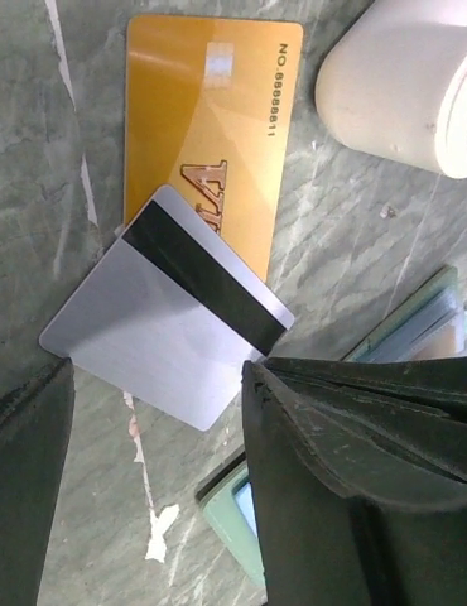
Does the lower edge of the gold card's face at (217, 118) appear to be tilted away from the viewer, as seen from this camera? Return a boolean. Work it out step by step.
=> Normal (right, down, forward): [0.62, 0.43, -0.66]
Result: True
